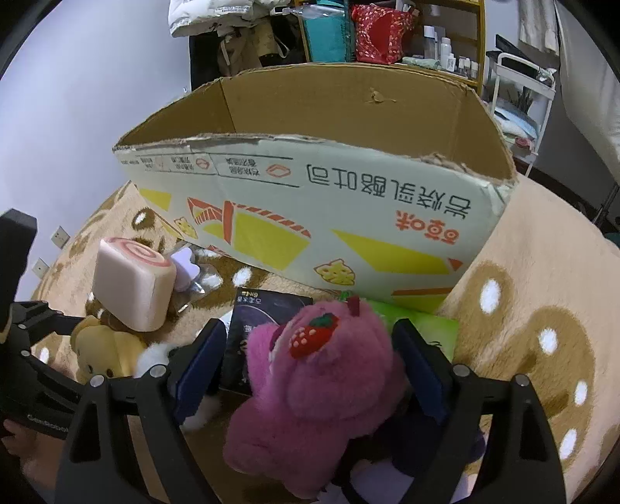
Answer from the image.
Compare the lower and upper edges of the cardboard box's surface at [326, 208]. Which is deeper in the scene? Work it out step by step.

Normal (right, down, forward): [-0.39, 0.79, -0.48]
Result: lower

